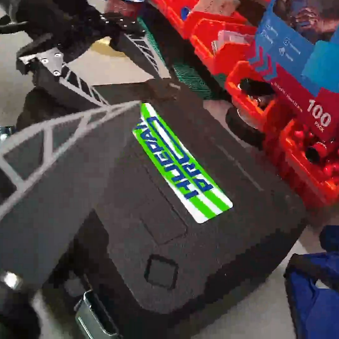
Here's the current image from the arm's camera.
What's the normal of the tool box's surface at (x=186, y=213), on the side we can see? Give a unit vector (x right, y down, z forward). x=0.28, y=-0.66, z=-0.70
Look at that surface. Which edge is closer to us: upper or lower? lower
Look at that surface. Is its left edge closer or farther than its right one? closer
